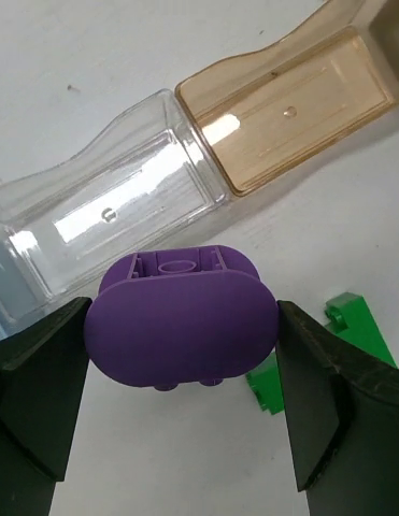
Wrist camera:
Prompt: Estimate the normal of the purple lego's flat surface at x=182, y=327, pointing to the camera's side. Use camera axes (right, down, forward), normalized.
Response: [0.07, 0.26, -0.96]

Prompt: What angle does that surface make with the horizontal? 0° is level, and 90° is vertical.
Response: 14°

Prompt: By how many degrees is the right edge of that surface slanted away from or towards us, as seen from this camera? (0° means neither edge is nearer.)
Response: Away by 2°

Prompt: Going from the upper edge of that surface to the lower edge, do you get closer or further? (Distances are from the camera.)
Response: Further

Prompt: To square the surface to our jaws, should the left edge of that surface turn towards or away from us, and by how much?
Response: Turn it away from us by 5°

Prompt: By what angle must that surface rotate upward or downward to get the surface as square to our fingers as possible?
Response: Turn it down by 35°

